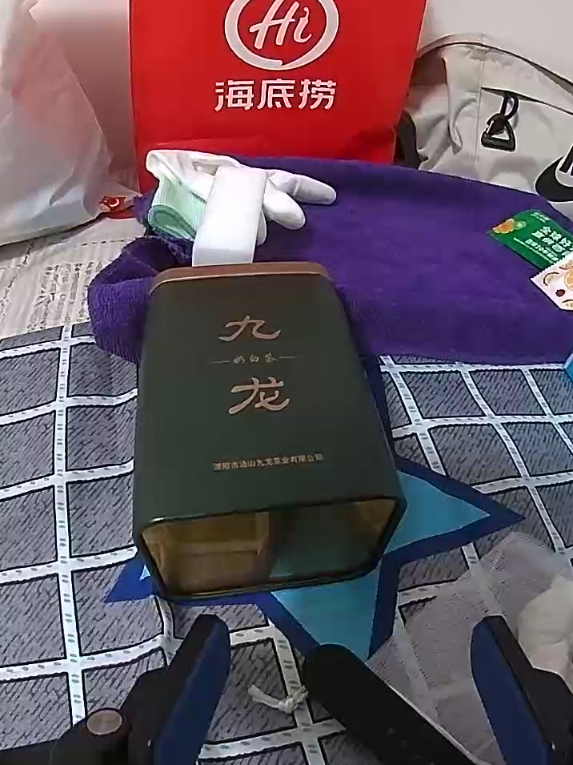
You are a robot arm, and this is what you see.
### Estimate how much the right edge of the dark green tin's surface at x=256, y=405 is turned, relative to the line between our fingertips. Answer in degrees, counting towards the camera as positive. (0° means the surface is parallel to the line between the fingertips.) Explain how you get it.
Normal (right, down, forward): x=0.06, y=-0.69, z=-0.72
Line between the fingertips: x=0.99, y=-0.01, z=-0.12
Result: -9

